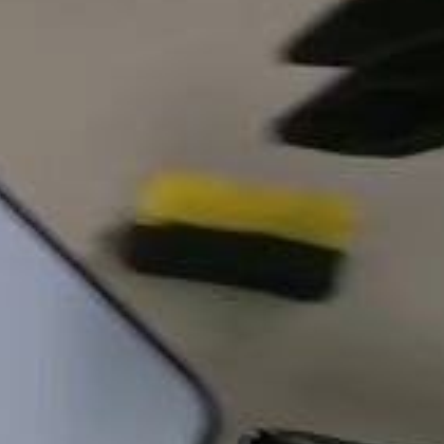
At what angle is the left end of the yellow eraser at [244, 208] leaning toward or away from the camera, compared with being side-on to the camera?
Away from the camera by 4°.

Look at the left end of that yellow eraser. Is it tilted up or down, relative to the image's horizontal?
Up.

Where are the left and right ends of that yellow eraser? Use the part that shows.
[139, 193] and [354, 224]

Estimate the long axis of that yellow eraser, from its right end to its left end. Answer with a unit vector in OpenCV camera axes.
(-0.98, -0.17, 0.09)

